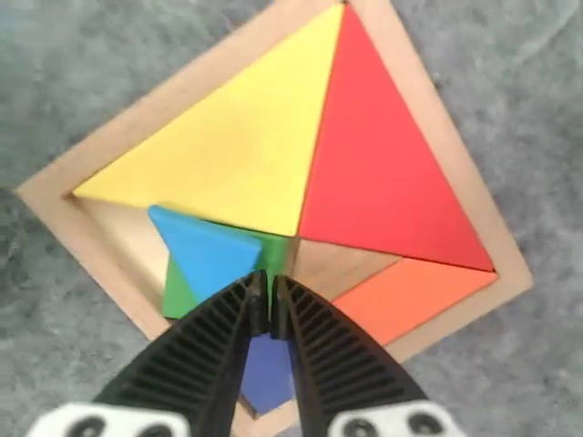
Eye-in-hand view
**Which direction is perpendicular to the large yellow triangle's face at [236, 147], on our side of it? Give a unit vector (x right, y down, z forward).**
[0.05, 0.28, -0.96]

